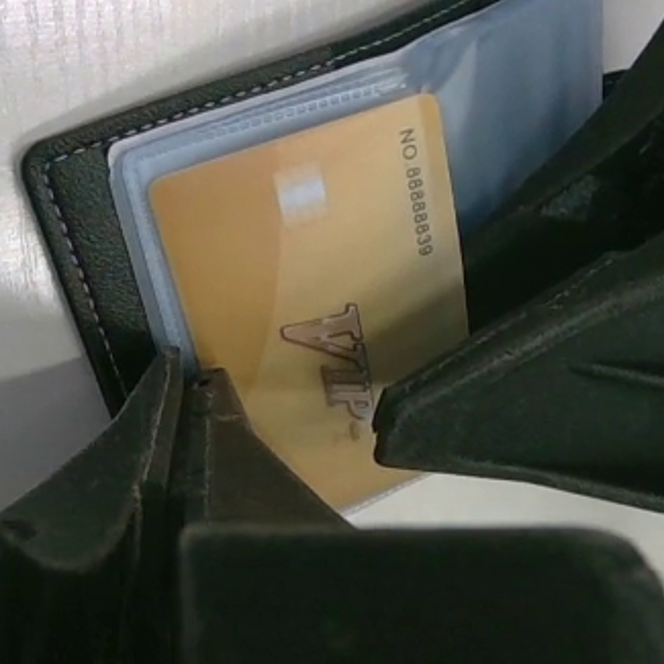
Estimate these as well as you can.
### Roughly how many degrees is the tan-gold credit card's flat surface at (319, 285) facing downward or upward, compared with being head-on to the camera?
19 degrees down.

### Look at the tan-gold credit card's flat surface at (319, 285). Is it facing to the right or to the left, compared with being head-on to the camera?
Right.

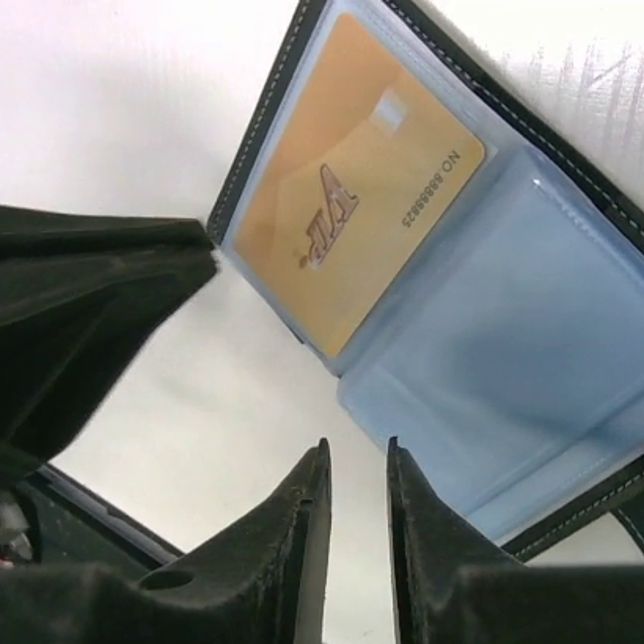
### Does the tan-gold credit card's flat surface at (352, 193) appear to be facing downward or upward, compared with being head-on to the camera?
Down.

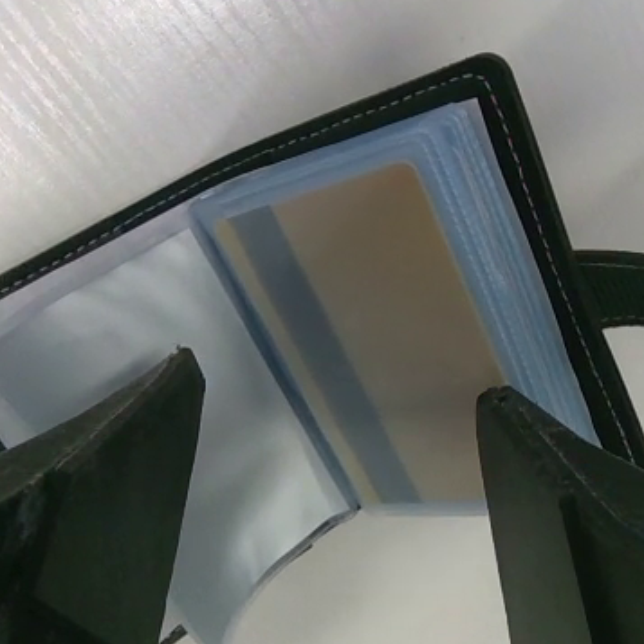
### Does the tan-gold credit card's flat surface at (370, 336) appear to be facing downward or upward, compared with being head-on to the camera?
Down.

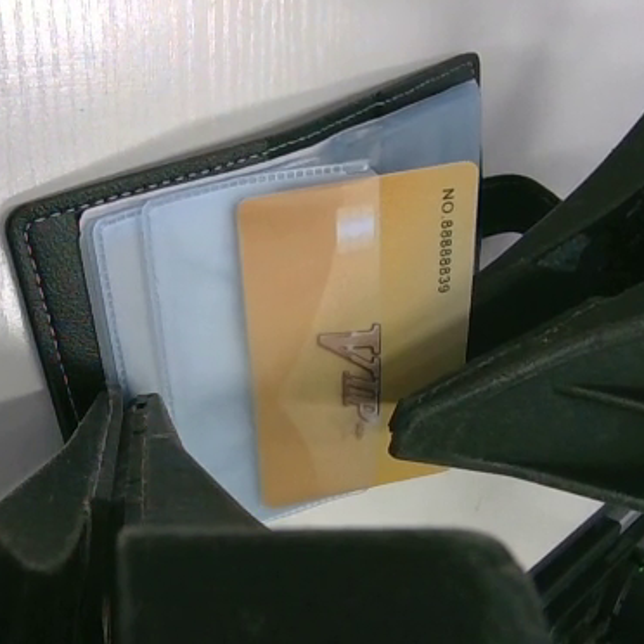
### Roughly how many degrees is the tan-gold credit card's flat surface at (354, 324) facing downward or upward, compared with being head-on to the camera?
25 degrees down.

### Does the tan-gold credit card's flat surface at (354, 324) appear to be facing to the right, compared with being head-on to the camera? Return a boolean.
True

